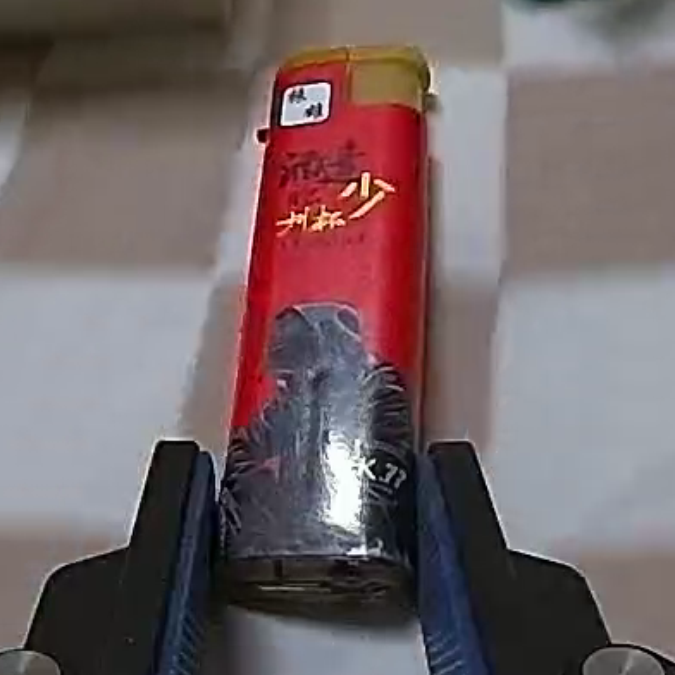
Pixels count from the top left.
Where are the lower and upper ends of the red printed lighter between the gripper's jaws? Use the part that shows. (313,606) and (358,44)
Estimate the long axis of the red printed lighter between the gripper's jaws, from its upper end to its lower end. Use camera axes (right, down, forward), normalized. (-0.07, 0.88, -0.48)
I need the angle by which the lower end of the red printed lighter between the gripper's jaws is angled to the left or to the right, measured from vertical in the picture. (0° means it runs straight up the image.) 5° to the left
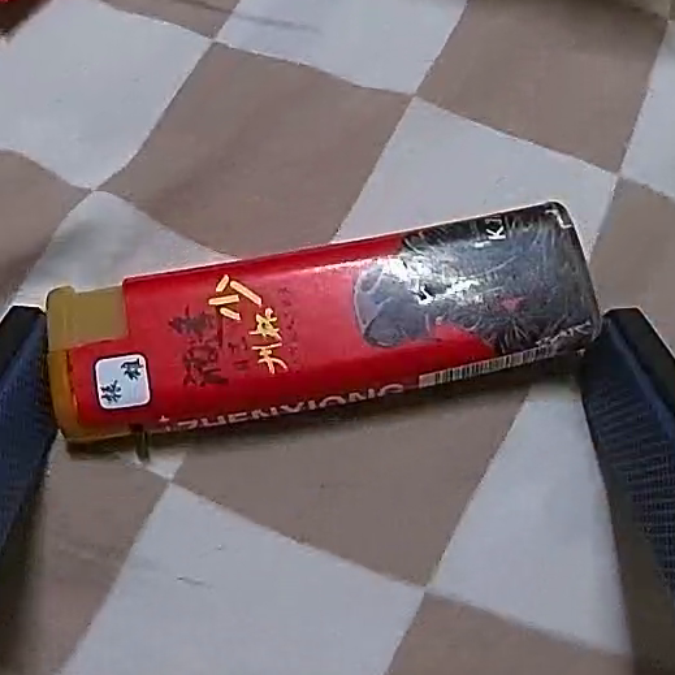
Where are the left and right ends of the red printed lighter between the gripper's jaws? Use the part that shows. (47,387) and (586,258)
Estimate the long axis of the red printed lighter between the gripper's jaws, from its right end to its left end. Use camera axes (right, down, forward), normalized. (-0.97, 0.24, -0.06)
